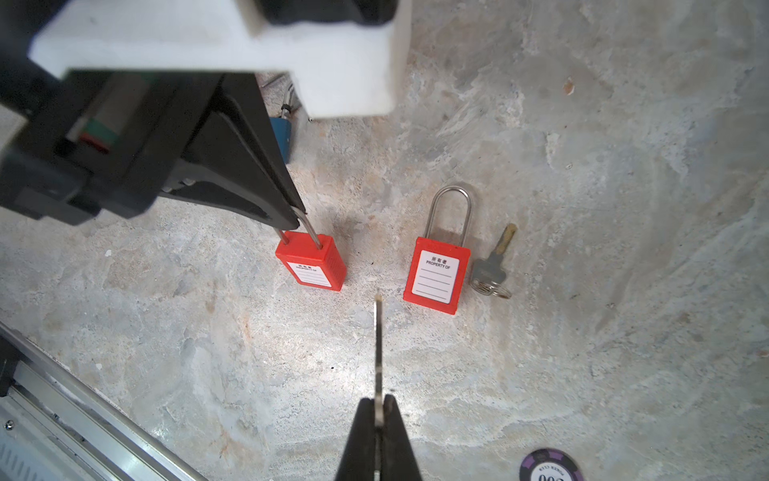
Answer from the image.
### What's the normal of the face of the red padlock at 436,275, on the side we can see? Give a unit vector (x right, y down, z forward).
(-0.17, -0.09, -0.98)

